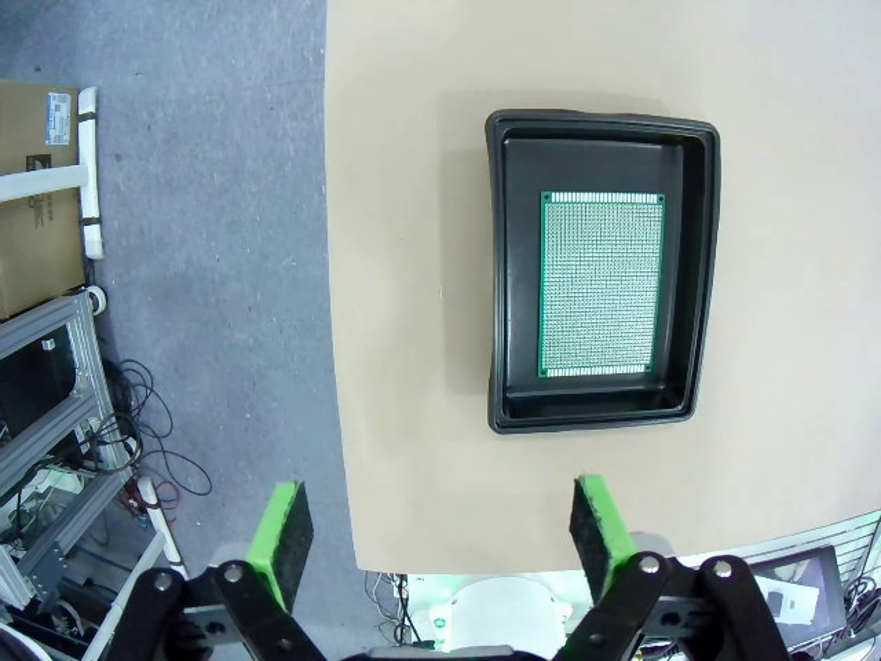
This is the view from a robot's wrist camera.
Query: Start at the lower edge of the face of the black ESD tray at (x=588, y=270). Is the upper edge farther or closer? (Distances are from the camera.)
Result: Closer
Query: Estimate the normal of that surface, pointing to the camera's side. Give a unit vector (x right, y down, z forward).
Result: x=-0.02, y=0.34, z=-0.94
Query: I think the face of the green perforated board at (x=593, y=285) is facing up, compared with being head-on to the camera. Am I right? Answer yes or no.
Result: No
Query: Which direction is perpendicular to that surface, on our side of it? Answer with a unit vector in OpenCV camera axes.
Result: x=-0.02, y=0.34, z=-0.94
